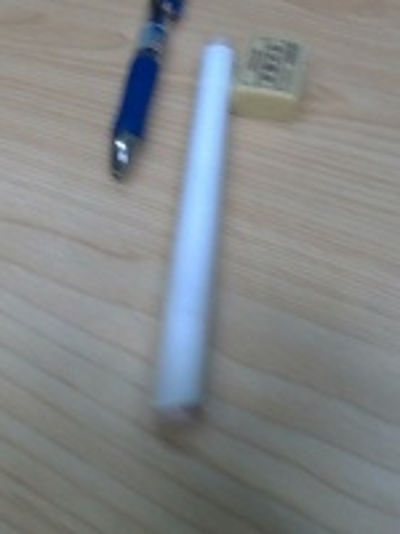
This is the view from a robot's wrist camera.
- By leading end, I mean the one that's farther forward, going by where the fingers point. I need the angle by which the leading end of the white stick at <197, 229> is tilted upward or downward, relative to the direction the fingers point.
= 36 deg up
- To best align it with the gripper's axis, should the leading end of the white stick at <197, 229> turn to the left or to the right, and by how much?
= Turn it 12 deg left
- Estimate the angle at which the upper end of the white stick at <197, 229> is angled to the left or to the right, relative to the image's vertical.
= 8 deg right
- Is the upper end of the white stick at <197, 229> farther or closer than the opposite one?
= Farther
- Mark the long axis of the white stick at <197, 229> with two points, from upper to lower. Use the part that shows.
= <222, 41> and <171, 418>
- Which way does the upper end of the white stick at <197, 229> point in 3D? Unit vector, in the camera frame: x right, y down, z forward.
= x=0.11, y=-0.84, z=0.53
